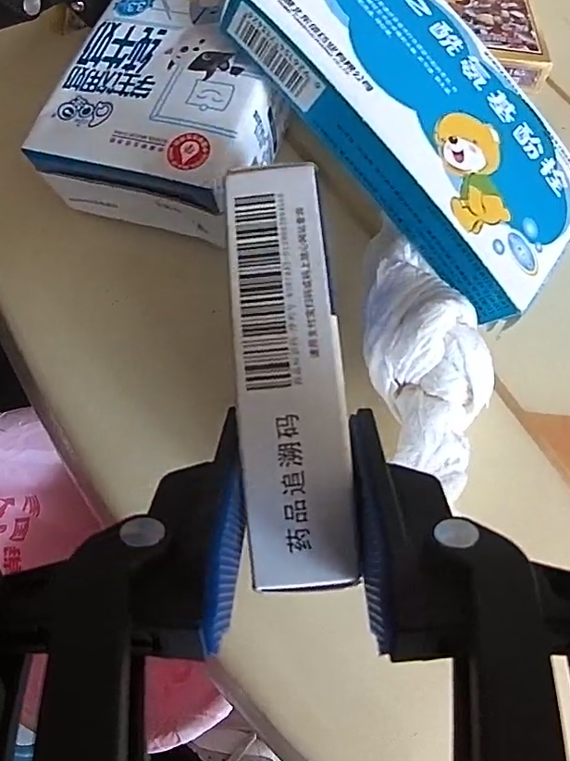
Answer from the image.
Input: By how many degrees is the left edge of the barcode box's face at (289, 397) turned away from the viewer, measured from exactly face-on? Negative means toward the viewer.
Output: 1
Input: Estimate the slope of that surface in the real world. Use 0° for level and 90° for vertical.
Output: 2 deg
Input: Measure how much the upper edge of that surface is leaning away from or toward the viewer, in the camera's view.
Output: Away by 6 deg
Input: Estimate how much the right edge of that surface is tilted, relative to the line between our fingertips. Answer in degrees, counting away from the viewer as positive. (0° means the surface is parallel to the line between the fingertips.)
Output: 0
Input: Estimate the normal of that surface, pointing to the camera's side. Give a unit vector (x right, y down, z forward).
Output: x=-0.02, y=-0.13, z=-0.99
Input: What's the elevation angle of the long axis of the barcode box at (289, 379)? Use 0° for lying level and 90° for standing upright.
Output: 1 deg
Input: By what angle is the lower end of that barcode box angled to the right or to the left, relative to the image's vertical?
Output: Right by 5 deg
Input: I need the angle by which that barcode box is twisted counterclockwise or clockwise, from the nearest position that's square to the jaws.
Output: CCW by 6 deg
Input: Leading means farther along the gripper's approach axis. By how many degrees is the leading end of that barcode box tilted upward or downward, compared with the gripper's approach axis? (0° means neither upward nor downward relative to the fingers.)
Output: Up by 58 deg
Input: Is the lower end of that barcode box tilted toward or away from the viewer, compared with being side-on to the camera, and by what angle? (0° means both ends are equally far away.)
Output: Toward by 9 deg
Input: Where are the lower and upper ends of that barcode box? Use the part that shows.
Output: (309, 591) and (270, 164)
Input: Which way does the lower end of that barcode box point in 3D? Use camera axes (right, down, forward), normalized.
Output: x=0.09, y=0.99, z=-0.14
